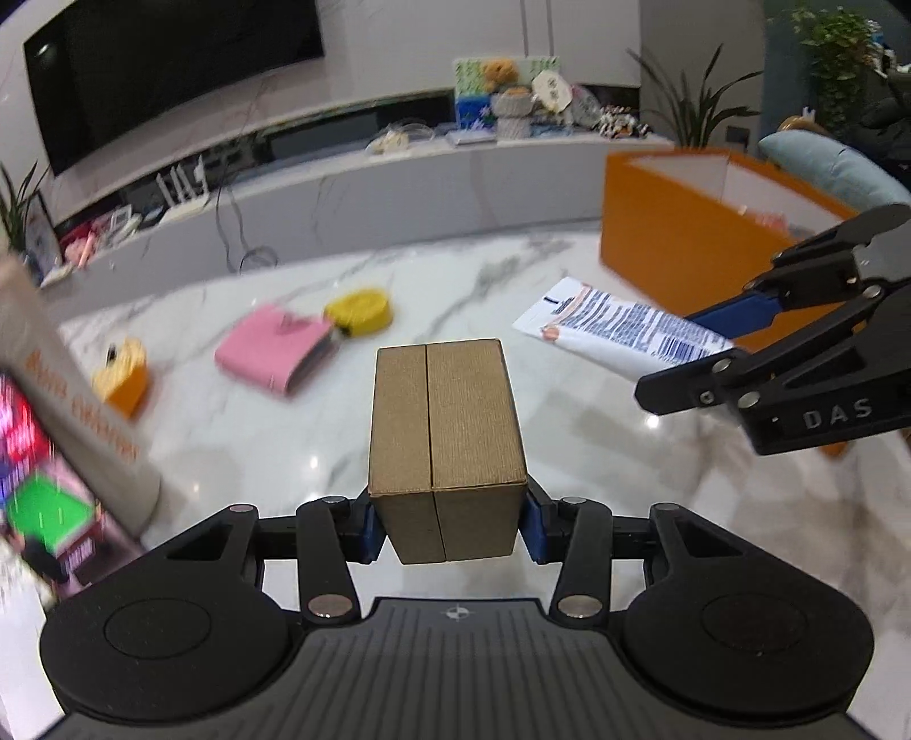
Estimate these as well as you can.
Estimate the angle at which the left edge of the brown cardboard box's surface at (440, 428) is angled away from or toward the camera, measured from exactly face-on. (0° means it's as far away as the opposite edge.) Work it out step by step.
Normal (right, down, forward): [-0.09, -0.65, -0.75]
Result: 8 degrees away
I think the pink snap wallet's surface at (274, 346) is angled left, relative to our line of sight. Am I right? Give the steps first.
Normal (right, down, forward): [-0.13, -0.69, -0.71]
Result: Yes
